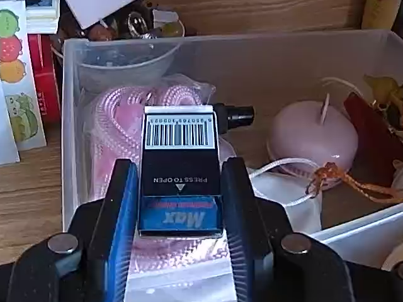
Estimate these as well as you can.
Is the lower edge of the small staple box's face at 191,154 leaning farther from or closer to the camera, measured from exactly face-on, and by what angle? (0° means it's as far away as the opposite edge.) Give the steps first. Normal (right, down, forward): x=0.07, y=-0.53, z=-0.84
Result: Closer to the camera by 32 degrees.
